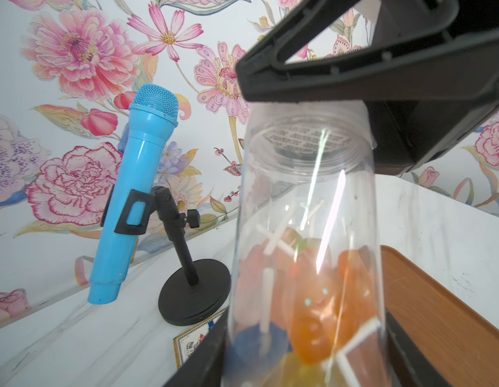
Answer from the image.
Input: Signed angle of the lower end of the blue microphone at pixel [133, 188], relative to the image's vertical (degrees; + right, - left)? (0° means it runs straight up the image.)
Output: -15
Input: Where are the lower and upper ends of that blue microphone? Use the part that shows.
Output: [101, 304] and [161, 87]
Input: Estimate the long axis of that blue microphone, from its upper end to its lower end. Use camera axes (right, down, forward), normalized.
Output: x=-0.23, y=0.97, z=-0.01
